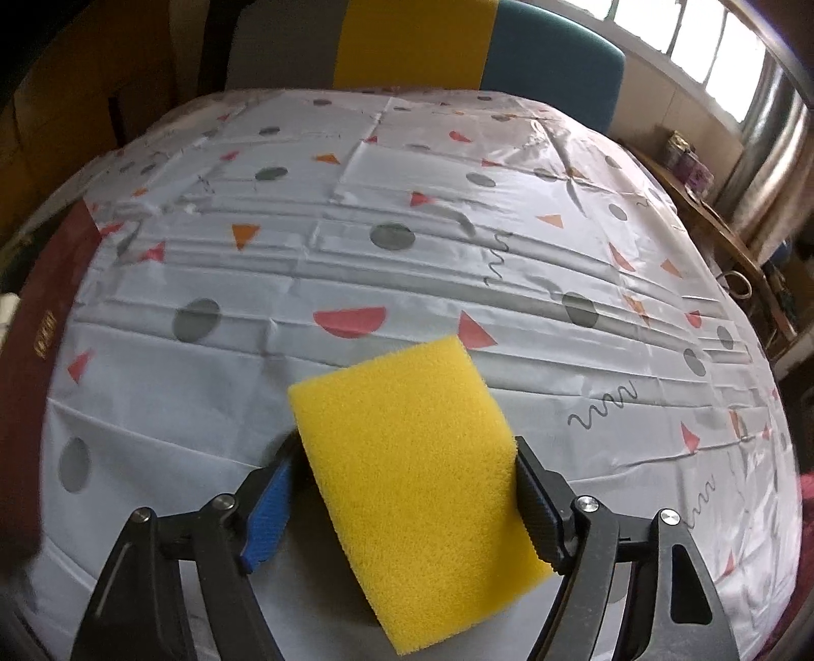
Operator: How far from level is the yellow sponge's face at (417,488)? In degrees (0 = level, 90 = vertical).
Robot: 4°
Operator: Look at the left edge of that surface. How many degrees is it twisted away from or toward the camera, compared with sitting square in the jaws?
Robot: 5° toward the camera
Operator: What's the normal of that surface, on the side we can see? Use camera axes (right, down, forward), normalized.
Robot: [0.09, -0.54, -0.83]
